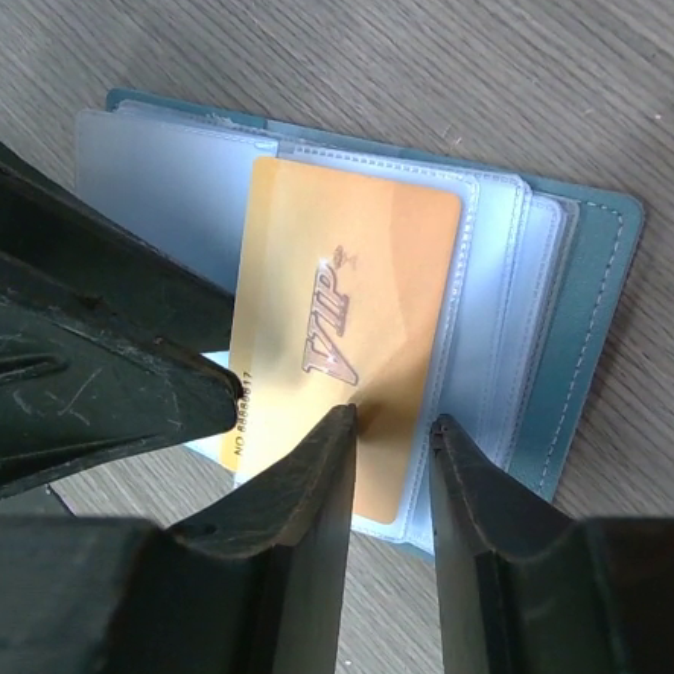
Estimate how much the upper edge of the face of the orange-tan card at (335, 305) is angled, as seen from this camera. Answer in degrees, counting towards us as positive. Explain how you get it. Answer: Normal (right, down, forward): x=-0.42, y=0.18, z=-0.89
Result: 8
